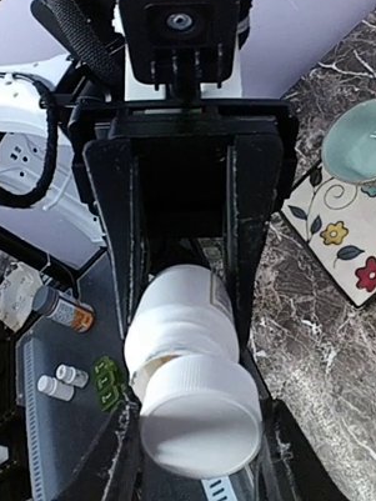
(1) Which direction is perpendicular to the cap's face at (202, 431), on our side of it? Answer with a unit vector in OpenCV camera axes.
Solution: x=-0.05, y=0.27, z=-0.96
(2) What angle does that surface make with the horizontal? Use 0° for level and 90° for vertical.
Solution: 59 degrees.
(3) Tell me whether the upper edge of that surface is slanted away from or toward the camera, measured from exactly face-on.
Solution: Toward.
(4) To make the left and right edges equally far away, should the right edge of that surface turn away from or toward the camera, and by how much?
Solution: Turn it away from the camera by 1 degree.
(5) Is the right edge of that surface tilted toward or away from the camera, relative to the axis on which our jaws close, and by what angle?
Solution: Toward by 1 degree.
